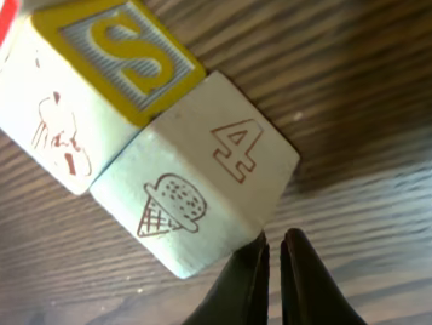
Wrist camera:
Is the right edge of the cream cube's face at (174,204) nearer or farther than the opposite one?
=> Nearer
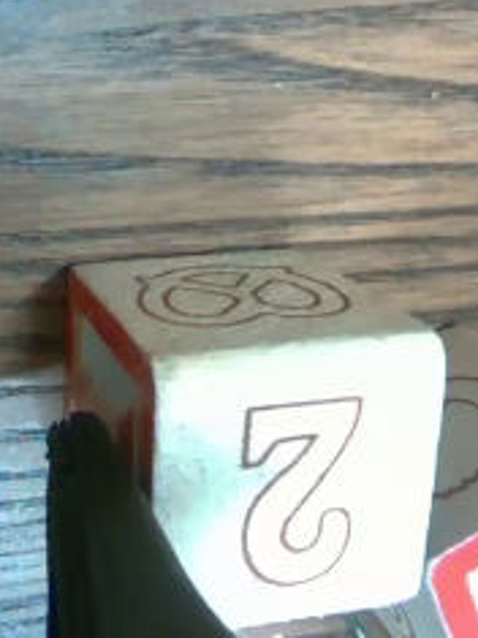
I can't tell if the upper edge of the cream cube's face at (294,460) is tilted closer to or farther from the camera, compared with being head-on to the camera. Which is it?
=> Closer
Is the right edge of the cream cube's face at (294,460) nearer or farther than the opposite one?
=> Farther
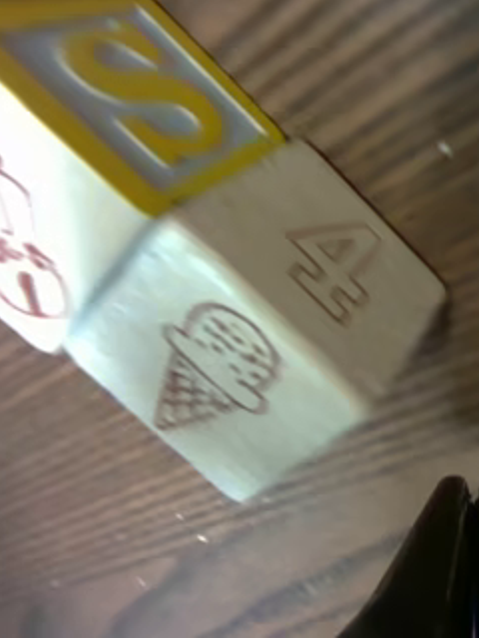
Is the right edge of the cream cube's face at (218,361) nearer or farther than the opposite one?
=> Nearer
